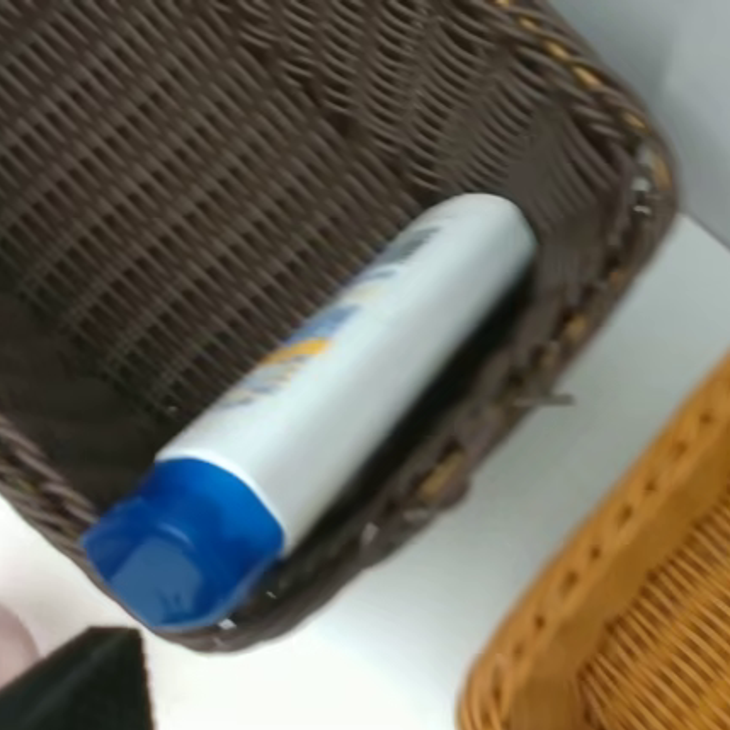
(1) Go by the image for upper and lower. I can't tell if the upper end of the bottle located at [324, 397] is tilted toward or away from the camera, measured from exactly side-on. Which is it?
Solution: Away.
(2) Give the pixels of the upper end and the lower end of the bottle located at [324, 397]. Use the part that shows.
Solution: [504, 196] and [130, 611]
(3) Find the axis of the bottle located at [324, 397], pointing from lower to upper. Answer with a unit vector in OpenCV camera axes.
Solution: (0.50, -0.56, 0.66)
